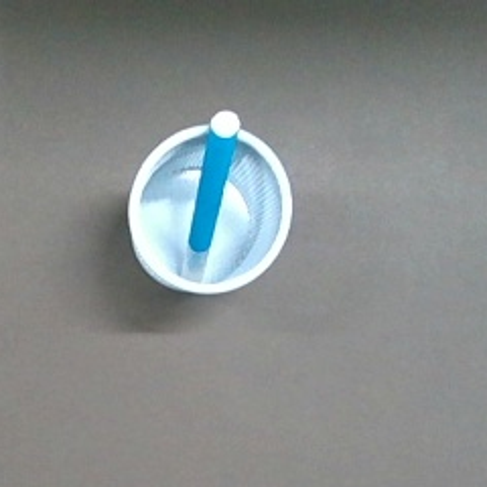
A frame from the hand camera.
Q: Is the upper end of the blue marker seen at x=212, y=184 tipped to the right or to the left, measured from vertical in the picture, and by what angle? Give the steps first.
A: Ends: upper x=228, y=111; lower x=197, y=252
Result: right by 12°
